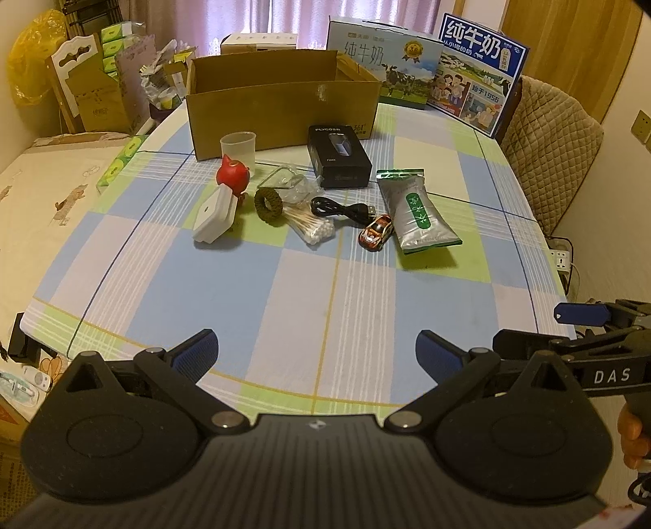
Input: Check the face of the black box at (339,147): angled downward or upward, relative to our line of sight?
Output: Upward.
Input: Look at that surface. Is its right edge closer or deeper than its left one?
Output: Deeper.
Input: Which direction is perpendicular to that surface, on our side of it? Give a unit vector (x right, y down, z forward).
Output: (0.13, -0.57, -0.81)
